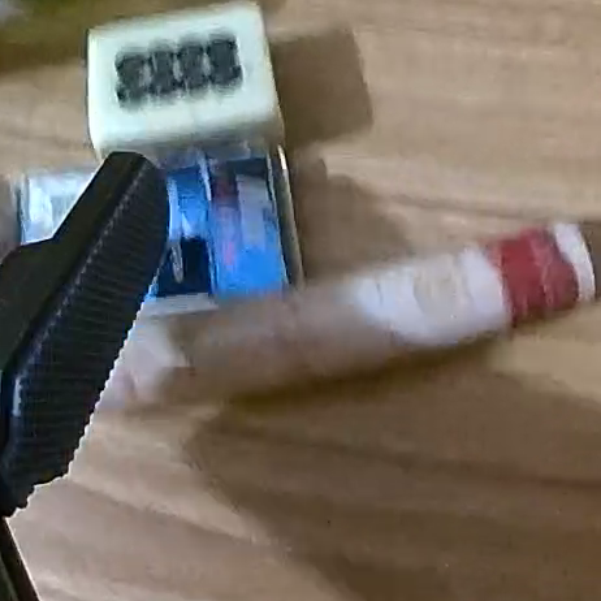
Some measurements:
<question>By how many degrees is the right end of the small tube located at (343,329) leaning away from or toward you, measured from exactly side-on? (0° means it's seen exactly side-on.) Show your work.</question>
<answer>Ends: right (590,255); left (92,380)
Axis, left to right (right, down, forward): [0.97, -0.25, -0.06]
Result: 1° toward</answer>
